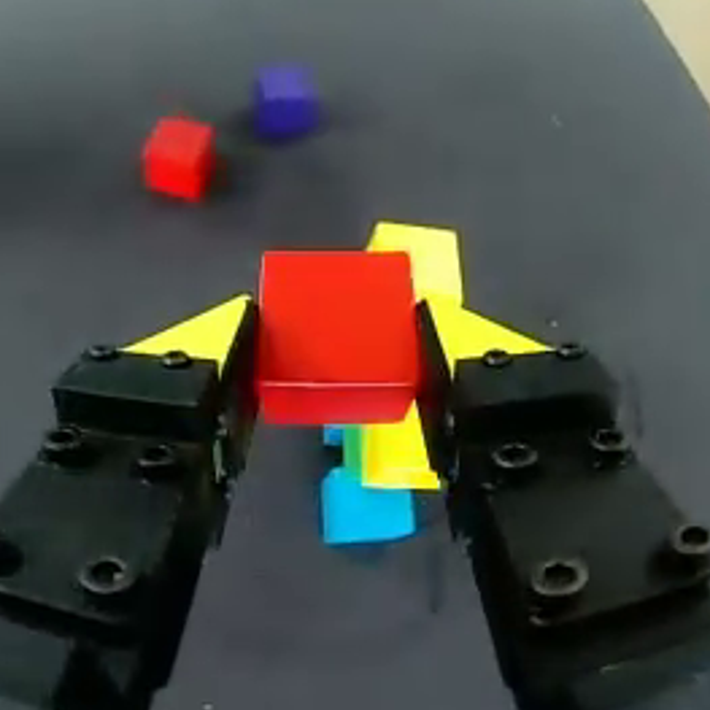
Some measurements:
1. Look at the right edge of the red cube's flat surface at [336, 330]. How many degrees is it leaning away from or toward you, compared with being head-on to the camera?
away from me by 2°
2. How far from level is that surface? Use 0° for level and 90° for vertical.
7°
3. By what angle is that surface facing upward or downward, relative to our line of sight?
upward by 27°
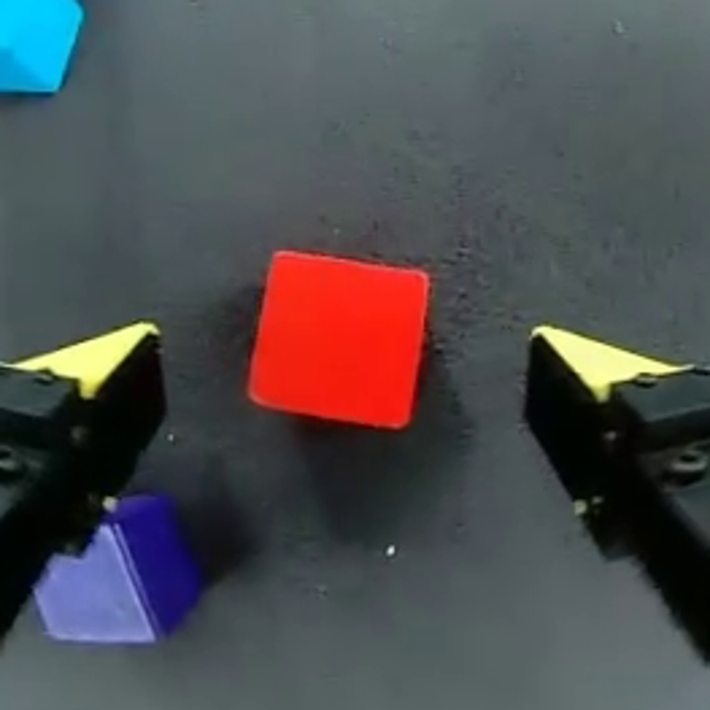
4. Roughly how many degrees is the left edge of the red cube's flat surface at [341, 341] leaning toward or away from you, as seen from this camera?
away from me by 4°
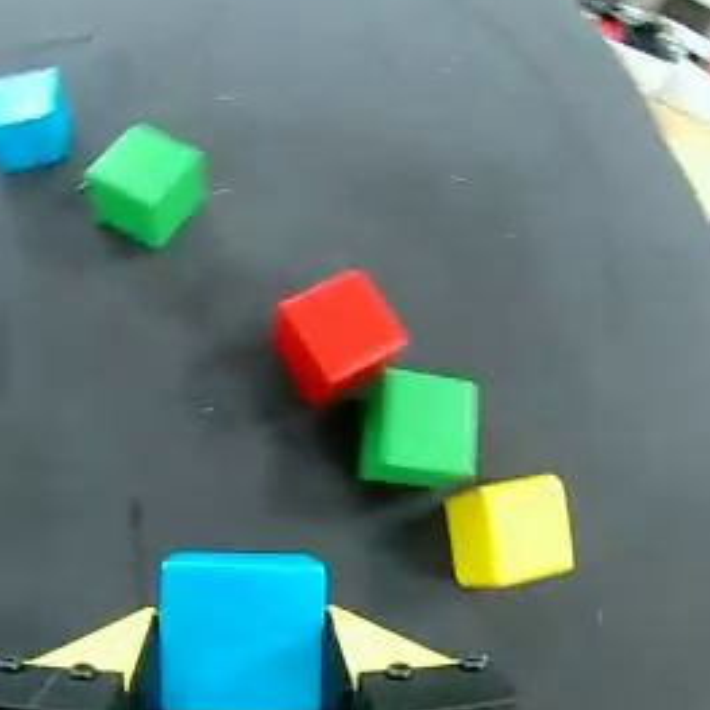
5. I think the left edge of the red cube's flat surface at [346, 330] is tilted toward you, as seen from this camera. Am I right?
yep
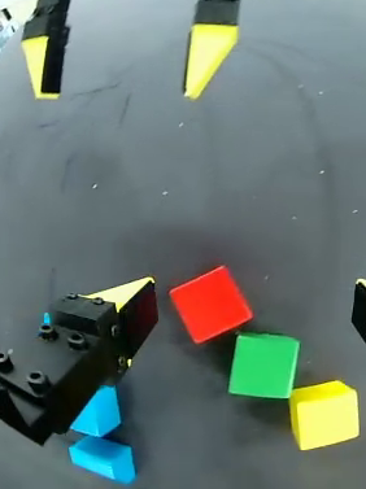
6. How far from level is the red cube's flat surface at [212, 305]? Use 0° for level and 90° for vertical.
1°
